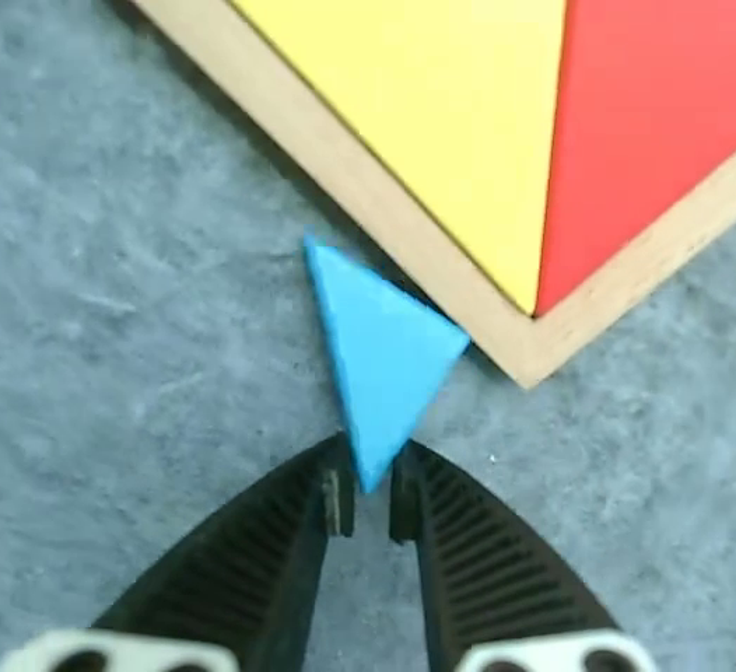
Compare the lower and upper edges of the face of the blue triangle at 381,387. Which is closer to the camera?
The upper edge.

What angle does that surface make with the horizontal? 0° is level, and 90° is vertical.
1 degree.

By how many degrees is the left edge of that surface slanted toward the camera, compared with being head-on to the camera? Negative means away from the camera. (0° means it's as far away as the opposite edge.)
-4

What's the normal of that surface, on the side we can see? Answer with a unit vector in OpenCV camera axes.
(-0.08, 0.35, -0.93)

